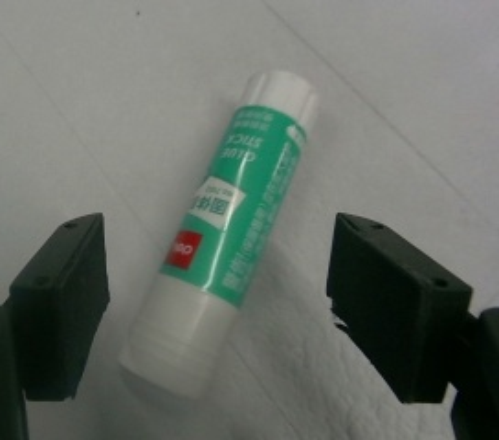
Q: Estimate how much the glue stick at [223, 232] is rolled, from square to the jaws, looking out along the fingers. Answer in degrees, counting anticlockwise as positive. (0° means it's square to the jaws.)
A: -25
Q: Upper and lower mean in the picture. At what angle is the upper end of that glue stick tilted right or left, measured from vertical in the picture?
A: 22 deg right
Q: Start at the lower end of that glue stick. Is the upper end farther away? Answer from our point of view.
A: Yes
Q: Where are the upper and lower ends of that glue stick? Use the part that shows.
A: [288, 71] and [158, 390]
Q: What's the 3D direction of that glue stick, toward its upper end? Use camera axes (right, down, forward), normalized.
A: (0.35, -0.91, 0.23)
